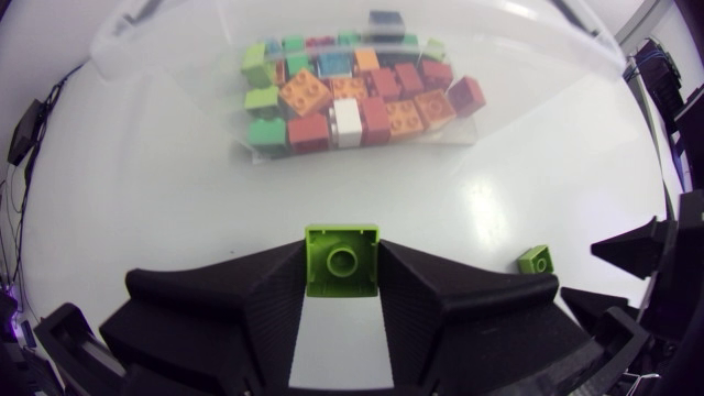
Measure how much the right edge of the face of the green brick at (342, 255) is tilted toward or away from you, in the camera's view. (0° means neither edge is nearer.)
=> 1 degree away
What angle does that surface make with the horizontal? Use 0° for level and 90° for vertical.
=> 15 degrees
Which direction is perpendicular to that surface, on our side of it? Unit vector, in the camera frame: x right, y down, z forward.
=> (0.06, 0.04, -1.00)
